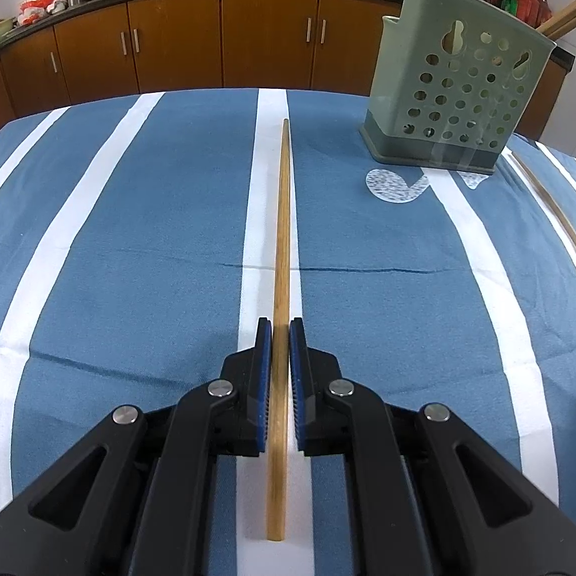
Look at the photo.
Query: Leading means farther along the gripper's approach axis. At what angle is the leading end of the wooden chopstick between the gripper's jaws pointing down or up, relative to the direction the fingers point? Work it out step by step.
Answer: Ends: upper (285, 119); lower (275, 541)
Axis, lower to upper (right, down, forward): (0.01, -0.85, 0.53)
Fingers: (-0.04, -0.38, 0.92)
Result: up by 36°
